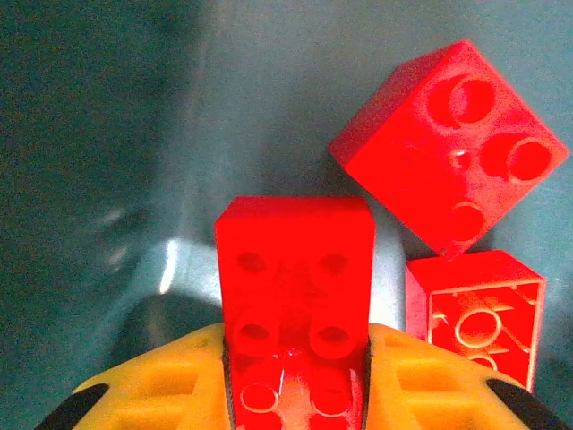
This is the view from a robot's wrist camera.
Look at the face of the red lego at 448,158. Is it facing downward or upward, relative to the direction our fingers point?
up
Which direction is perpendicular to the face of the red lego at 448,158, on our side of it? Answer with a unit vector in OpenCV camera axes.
[-0.05, 0.27, -0.96]
